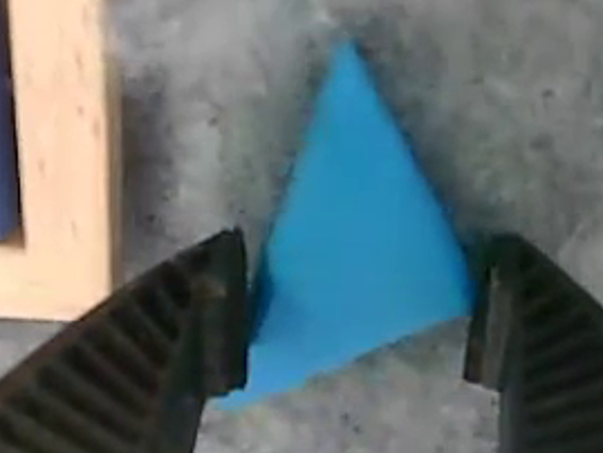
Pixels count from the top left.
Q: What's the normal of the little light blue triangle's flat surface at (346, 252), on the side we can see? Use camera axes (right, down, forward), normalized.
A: x=-0.01, y=0.45, z=-0.89
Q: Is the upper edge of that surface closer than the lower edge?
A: Yes.
